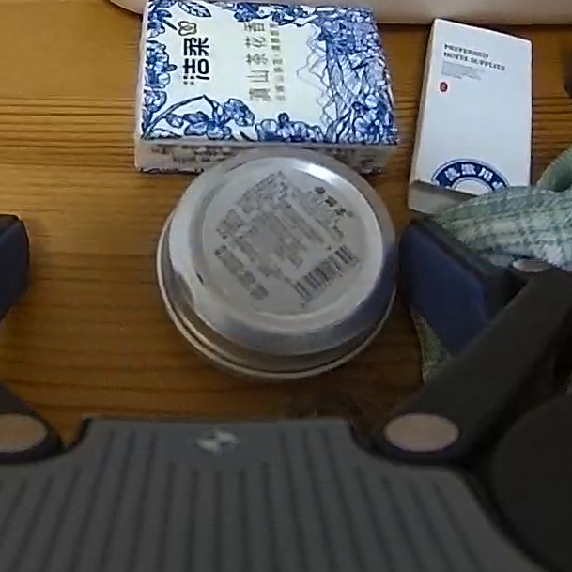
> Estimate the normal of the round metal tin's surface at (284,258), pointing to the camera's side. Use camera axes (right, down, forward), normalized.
(0.16, -0.34, -0.92)
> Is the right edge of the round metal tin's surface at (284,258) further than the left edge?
Yes
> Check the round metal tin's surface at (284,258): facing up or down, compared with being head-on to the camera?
Up
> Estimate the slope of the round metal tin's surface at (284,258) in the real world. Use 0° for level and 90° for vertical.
4°
